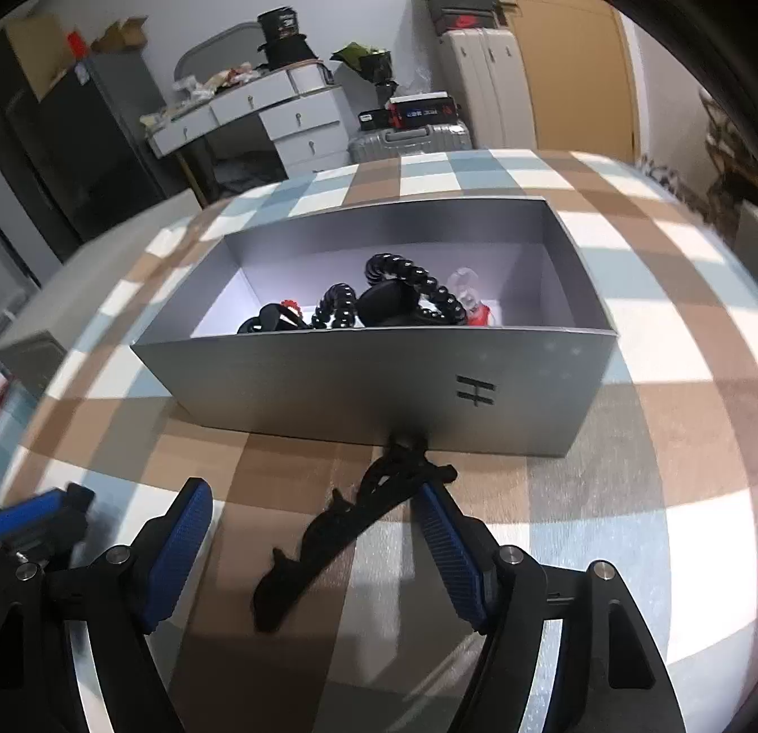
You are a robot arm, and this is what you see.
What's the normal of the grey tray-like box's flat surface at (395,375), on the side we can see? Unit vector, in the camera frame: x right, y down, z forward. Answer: [-0.20, 0.74, -0.65]
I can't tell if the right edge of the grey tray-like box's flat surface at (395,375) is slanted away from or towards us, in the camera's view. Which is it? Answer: towards
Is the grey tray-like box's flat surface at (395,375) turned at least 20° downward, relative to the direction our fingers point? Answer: yep
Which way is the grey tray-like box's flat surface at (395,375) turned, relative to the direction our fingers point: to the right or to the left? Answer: left
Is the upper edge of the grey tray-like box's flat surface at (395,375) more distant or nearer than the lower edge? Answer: nearer
